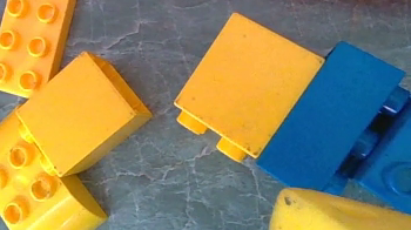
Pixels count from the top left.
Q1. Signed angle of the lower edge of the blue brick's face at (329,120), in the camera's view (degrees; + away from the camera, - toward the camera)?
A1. -1

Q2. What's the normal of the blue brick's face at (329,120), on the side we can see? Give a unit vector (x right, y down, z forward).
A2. x=-0.09, y=-0.02, z=-1.00

